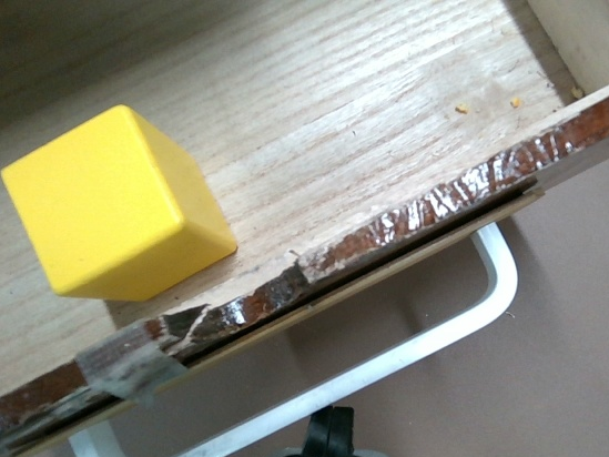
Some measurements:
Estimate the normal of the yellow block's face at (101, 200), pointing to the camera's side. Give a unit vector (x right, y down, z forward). x=-0.19, y=-0.24, z=-0.95
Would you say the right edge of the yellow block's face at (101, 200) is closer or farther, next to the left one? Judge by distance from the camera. Closer
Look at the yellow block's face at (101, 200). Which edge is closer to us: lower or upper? Lower
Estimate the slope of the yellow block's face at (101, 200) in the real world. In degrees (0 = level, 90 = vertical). 2 deg
